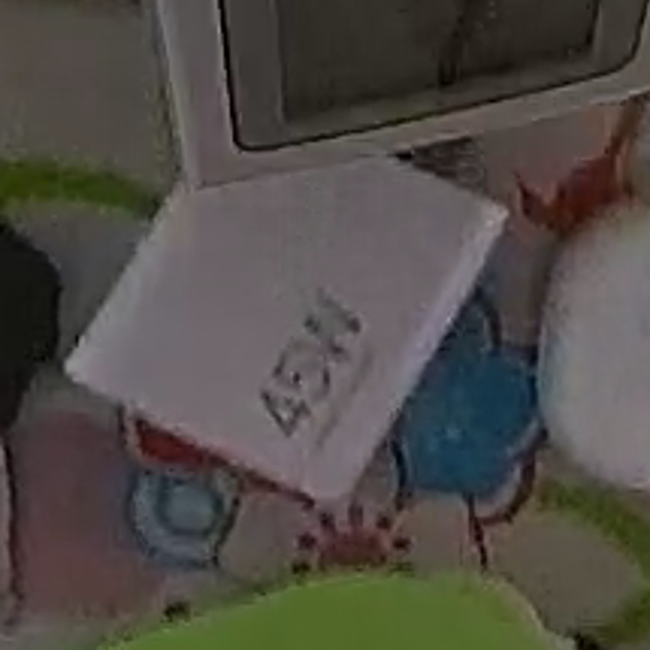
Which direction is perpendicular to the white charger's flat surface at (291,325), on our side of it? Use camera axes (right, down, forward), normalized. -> x=0.02, y=0.09, z=-1.00
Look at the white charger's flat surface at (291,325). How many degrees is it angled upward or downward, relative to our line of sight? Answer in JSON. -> {"direction": "down", "degrees": 5}
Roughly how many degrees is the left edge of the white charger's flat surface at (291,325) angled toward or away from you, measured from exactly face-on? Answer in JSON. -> {"direction": "none", "degrees": 0}
